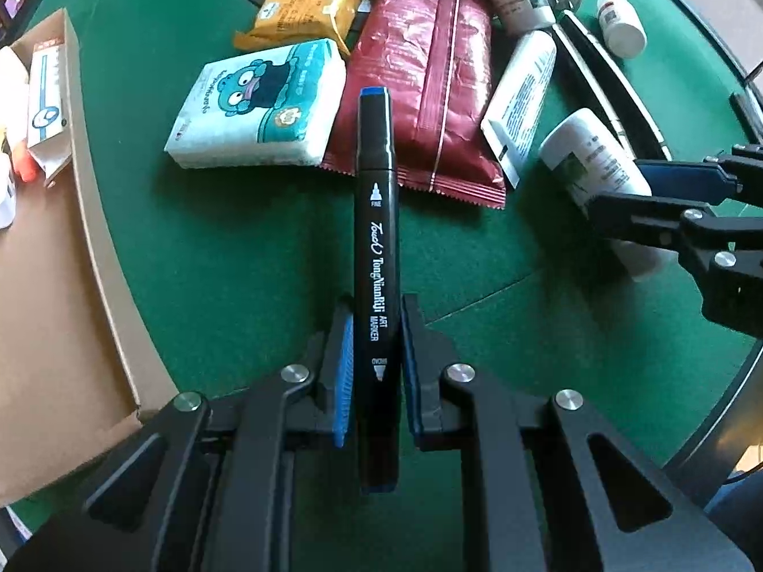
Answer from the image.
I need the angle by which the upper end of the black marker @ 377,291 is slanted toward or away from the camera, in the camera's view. away from the camera by 7 degrees
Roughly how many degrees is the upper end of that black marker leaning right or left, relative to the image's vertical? 0 degrees
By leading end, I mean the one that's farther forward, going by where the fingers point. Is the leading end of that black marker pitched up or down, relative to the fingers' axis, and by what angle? up by 57 degrees
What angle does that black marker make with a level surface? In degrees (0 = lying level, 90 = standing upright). 4 degrees
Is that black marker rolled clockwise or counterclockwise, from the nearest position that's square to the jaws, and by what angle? counterclockwise by 1 degree
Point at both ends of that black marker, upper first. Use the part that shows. 375,87 and 378,492
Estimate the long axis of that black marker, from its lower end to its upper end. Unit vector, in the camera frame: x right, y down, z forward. (-0.01, -1.00, 0.10)
